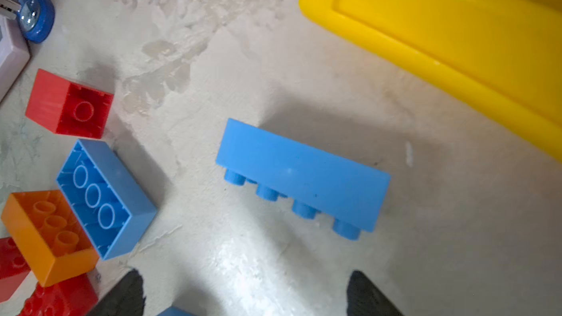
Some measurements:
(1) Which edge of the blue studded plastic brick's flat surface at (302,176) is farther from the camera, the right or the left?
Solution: left
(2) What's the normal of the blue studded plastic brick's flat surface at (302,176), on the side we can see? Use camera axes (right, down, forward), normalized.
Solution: (-0.26, -0.13, -0.96)
